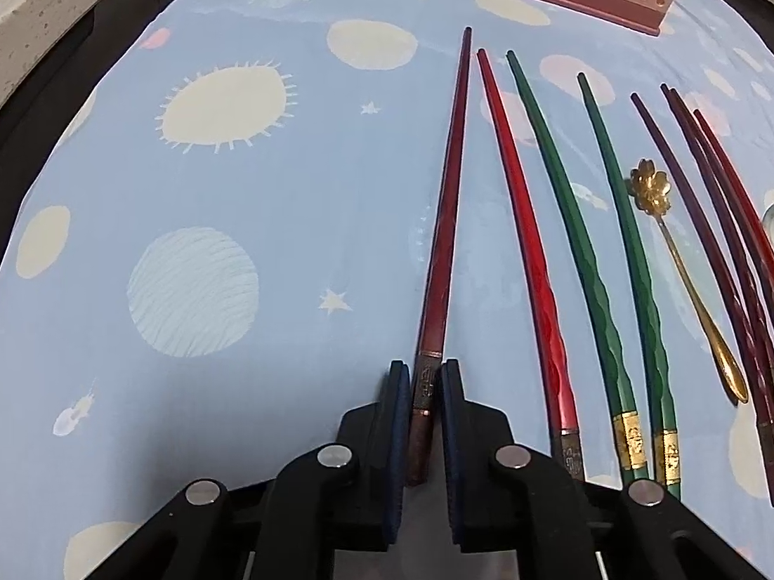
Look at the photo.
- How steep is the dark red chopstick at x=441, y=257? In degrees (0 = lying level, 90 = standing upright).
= 1°
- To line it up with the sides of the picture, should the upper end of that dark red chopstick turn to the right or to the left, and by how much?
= turn it left by 7°
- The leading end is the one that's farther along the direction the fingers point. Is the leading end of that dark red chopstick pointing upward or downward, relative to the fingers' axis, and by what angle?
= up by 43°
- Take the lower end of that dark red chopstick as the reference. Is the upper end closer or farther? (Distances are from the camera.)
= farther
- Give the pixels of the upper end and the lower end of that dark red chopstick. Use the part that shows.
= x=468, y=28 and x=411, y=486
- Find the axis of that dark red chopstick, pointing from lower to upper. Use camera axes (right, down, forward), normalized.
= [0.17, -0.87, 0.46]
